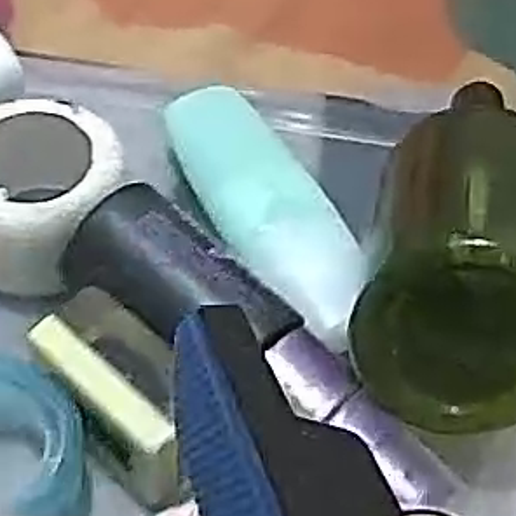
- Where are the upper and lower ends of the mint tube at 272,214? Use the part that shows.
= 180,93 and 362,337
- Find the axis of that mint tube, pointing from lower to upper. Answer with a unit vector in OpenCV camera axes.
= [-0.48, -0.68, 0.56]
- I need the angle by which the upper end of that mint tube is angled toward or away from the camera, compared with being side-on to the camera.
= 36 degrees away
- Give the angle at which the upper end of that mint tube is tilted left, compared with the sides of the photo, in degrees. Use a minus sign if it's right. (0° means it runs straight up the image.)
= 37
